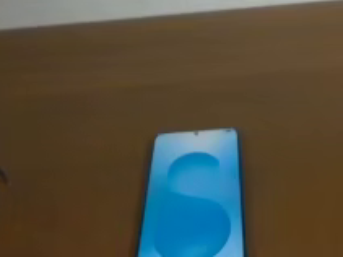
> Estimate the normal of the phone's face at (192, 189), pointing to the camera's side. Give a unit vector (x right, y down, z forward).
(-0.14, -0.75, -0.65)
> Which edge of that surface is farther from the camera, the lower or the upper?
the upper edge
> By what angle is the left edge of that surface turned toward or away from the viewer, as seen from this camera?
10 degrees away from the viewer
